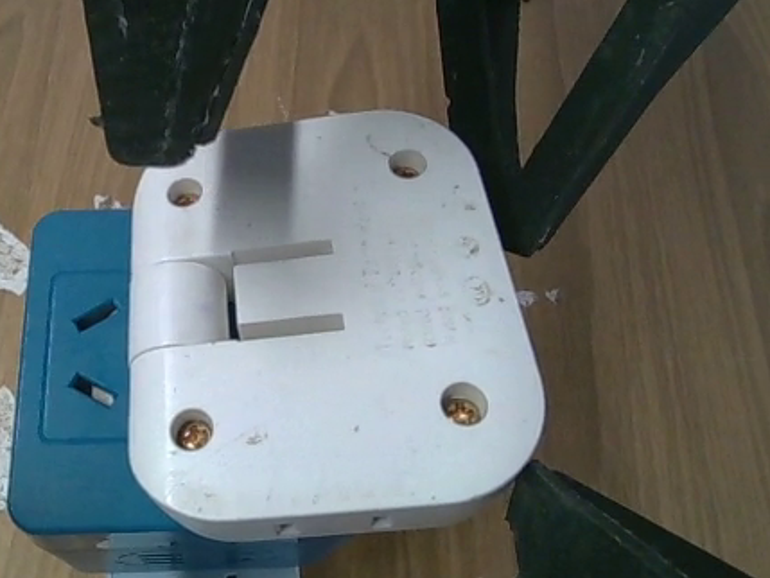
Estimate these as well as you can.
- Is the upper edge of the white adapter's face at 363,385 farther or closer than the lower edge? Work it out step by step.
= Normal (right, down, forward): [0.05, -0.45, -0.89]
Result: Farther
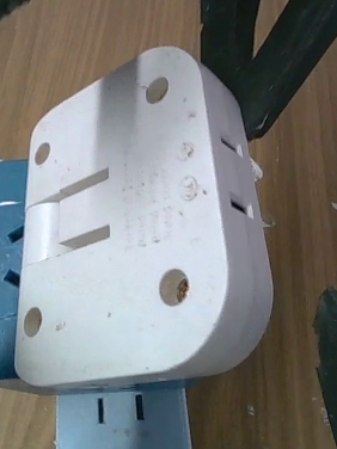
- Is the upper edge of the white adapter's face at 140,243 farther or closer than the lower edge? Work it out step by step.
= Normal (right, down, forward): [-0.58, -0.23, -0.78]
Result: Farther
